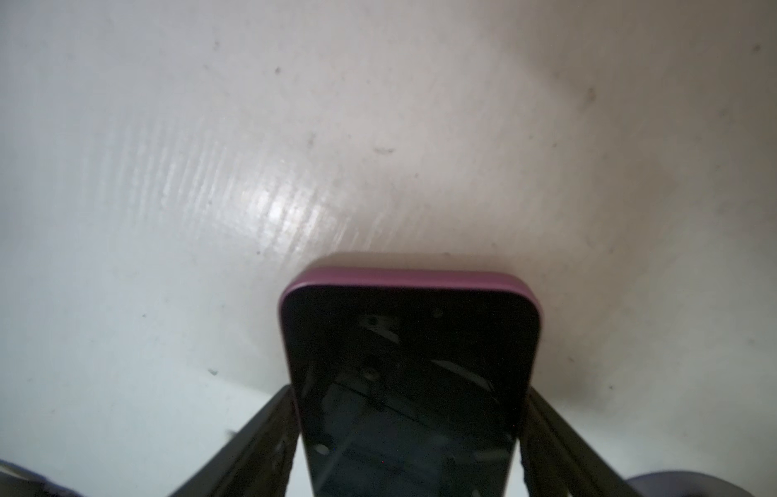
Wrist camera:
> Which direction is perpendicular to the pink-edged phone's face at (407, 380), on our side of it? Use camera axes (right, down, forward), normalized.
(-0.06, 0.38, -0.92)
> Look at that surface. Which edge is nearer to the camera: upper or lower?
Upper.
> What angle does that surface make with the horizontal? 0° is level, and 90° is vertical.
1 degree.
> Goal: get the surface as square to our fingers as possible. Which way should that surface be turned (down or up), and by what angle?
Turn it down by 5 degrees.
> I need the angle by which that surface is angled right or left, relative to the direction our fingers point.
0 degrees.
